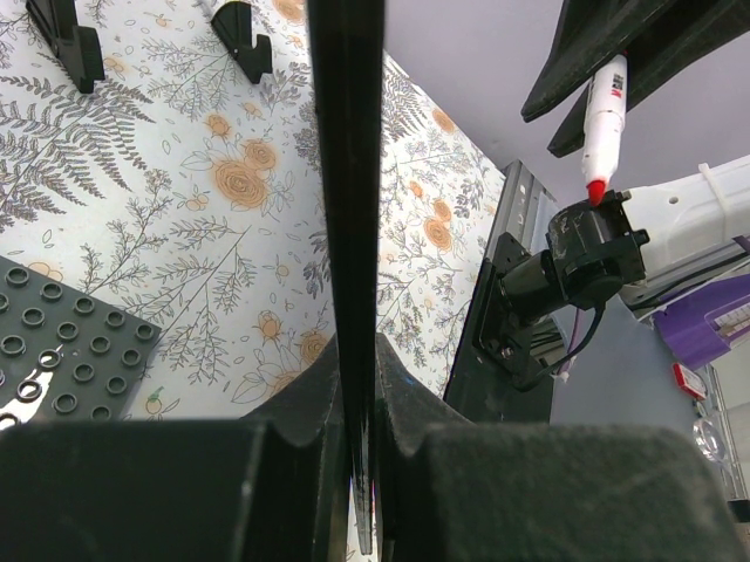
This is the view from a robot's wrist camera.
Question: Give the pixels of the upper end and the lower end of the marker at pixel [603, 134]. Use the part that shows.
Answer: [611, 56] and [594, 205]

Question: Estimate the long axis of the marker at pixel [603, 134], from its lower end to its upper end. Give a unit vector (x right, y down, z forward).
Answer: [0.35, -0.73, 0.59]

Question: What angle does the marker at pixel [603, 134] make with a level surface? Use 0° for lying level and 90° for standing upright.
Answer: 8°.

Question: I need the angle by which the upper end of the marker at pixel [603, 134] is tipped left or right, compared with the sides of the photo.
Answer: Right by 6°.

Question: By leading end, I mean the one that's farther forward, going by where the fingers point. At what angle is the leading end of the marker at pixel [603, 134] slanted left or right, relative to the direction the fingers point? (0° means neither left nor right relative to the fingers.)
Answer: Right by 21°.

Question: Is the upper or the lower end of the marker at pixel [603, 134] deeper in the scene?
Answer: The upper end.

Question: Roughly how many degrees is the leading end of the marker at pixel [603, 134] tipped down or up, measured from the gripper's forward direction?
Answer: Up by 2°.

